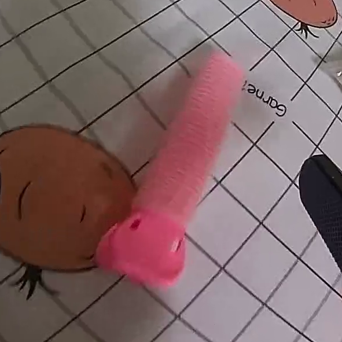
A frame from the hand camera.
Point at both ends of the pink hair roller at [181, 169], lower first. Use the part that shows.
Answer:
[133, 281] and [224, 53]
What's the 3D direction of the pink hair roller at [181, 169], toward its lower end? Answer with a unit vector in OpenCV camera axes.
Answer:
(-0.34, 0.85, -0.40)
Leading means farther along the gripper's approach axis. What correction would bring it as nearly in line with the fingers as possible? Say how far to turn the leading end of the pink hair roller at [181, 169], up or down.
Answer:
turn it down by 33 deg
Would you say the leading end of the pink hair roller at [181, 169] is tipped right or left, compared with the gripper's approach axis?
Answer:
right
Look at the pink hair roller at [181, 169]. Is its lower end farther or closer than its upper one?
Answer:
closer
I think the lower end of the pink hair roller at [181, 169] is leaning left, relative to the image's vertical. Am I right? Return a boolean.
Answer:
true
